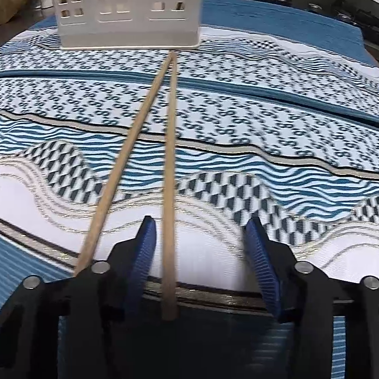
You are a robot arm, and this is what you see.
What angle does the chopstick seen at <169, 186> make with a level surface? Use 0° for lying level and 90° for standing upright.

0 degrees

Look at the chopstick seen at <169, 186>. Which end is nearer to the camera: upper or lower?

The lower end

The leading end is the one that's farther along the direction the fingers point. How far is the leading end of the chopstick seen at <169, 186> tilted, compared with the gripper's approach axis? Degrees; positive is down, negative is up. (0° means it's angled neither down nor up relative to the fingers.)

-38

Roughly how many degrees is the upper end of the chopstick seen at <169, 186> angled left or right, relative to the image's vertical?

Right by 1 degree

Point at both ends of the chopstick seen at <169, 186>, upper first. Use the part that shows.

<175, 51> and <169, 320>

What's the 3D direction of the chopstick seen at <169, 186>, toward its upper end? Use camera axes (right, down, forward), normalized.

[-0.03, -0.86, 0.51]

